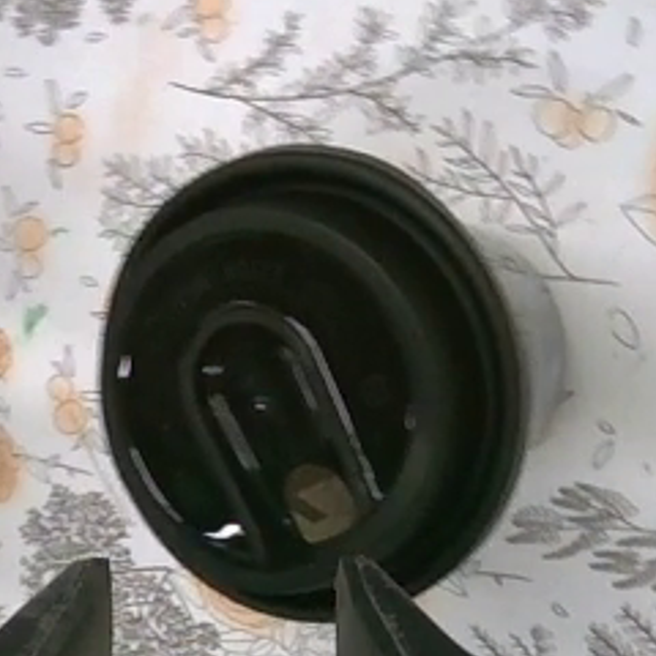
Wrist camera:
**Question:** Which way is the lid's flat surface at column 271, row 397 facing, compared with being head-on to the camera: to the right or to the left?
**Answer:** left

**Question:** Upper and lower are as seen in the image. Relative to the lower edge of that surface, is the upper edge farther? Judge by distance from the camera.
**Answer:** no

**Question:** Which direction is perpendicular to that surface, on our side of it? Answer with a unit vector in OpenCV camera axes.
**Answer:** [-0.42, 0.15, -0.90]

